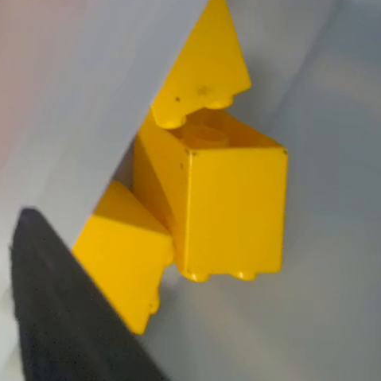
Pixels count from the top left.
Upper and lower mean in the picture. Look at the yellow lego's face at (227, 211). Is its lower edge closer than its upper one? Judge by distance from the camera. no
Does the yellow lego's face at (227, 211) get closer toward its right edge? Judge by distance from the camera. no
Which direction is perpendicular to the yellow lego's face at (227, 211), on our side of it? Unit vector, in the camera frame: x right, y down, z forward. [0.52, 0.41, -0.75]
